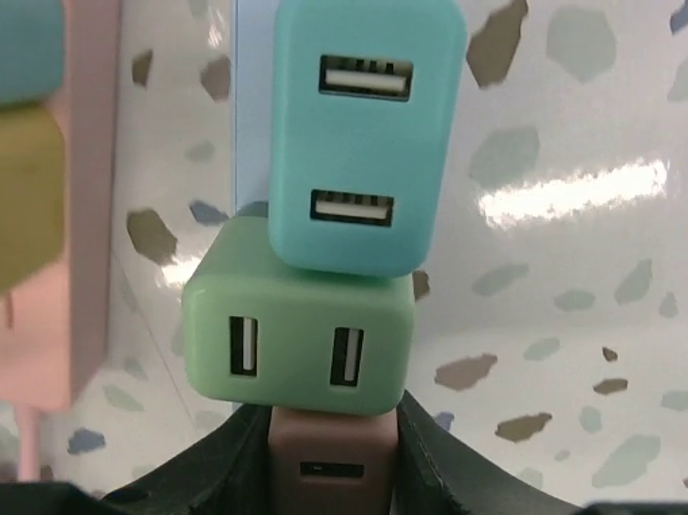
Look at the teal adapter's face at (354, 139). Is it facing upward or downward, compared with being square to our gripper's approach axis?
Upward
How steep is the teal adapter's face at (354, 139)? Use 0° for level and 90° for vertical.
6°
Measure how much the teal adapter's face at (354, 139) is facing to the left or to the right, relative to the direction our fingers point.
To the left by 2°
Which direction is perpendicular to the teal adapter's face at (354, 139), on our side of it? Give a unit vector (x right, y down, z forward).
x=-0.02, y=0.31, z=-0.95
